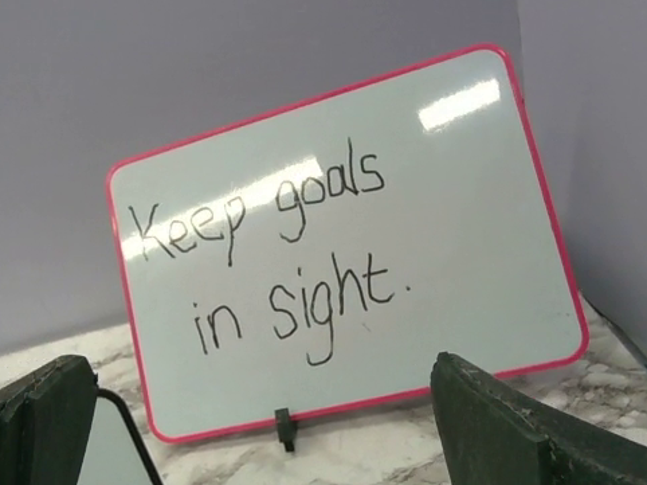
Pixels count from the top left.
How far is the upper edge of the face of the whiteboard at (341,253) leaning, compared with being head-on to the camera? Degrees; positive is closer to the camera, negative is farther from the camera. -8
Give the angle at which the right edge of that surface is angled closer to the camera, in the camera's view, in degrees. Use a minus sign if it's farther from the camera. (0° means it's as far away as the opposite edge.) 9
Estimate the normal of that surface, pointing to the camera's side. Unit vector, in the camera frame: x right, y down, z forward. [-0.18, -0.15, -0.97]
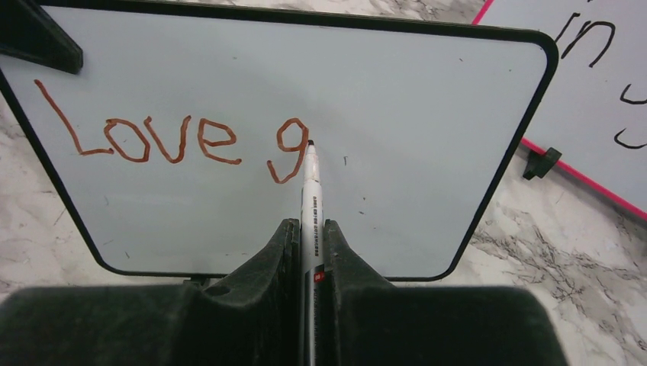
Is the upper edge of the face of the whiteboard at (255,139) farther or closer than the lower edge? Closer
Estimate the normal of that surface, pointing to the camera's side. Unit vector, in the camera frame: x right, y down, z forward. [0.02, 0.61, -0.79]
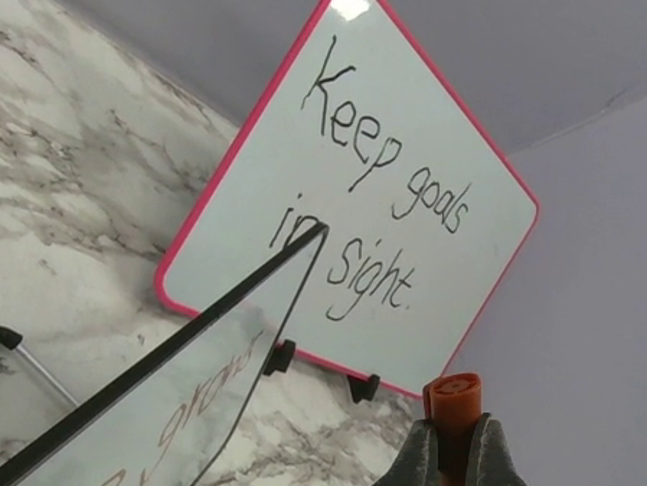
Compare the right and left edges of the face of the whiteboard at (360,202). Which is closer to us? The left edge
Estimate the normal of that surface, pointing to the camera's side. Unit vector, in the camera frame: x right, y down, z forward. [0.58, 0.35, -0.73]
